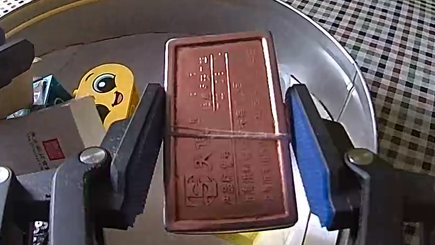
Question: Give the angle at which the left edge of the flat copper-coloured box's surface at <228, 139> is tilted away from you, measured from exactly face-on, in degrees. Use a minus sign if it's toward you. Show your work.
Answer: Normal (right, down, forward): x=-0.10, y=-0.32, z=-0.94
Result: 4

